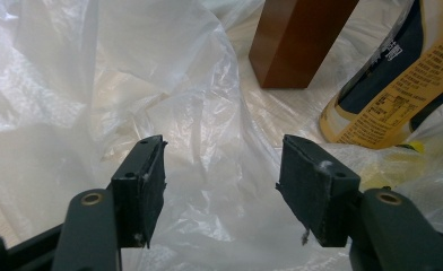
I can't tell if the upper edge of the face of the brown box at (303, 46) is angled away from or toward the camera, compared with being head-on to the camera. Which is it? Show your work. Normal (right, down, forward): (0.13, 0.80, -0.59)
Result: toward the camera
